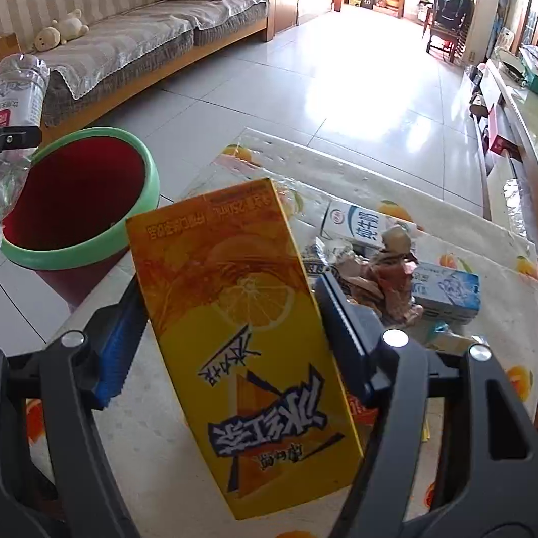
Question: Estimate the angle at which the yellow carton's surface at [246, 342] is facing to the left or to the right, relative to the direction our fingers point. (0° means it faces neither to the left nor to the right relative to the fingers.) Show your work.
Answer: Normal (right, down, forward): (0.01, -0.17, -0.99)
Fingers: (-0.10, -0.47, 0.88)
Result: 7° to the left

